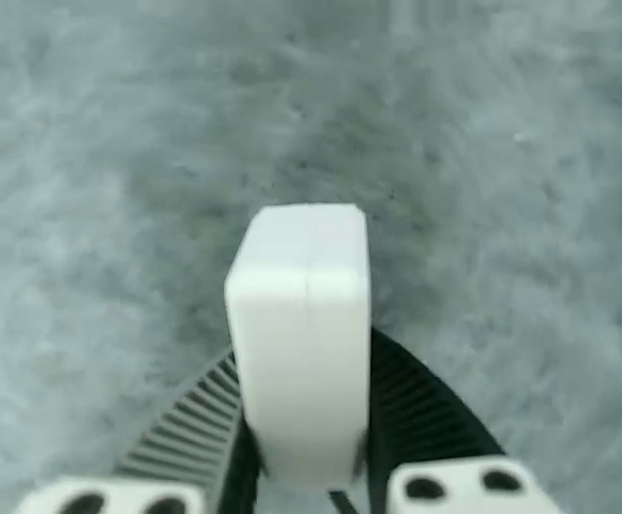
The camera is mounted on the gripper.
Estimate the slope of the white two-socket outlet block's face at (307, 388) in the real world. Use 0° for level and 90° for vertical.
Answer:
18°
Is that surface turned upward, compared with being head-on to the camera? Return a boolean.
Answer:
false
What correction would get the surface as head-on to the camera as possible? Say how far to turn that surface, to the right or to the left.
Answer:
turn it right by 3°
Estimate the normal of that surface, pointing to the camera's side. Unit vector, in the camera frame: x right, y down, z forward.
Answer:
[-0.03, 0.51, -0.86]
